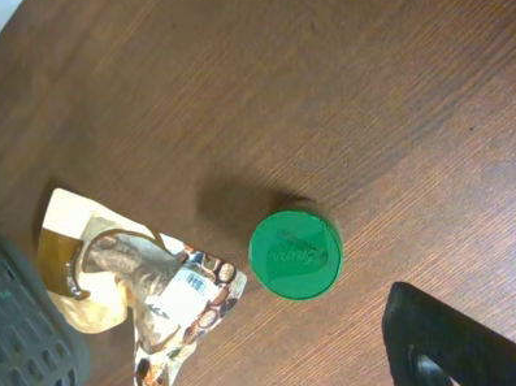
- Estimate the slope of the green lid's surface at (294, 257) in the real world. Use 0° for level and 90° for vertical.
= 1°
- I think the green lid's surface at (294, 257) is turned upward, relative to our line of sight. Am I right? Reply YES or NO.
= NO
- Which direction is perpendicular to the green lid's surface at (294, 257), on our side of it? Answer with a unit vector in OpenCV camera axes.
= [-0.18, 0.07, -0.98]
